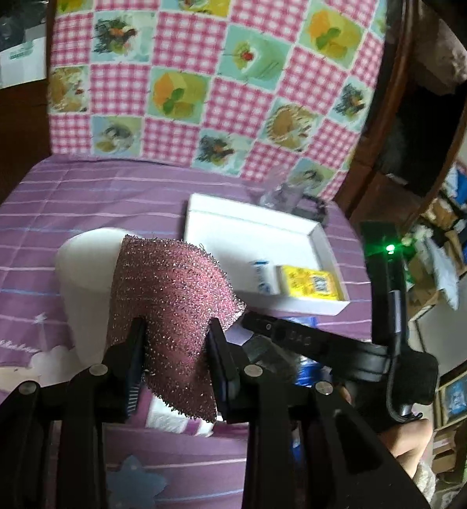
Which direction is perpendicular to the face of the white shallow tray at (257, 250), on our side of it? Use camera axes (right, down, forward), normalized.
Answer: (0.29, -0.65, -0.70)
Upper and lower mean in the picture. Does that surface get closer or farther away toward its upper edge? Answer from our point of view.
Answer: farther away
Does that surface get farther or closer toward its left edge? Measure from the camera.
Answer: closer
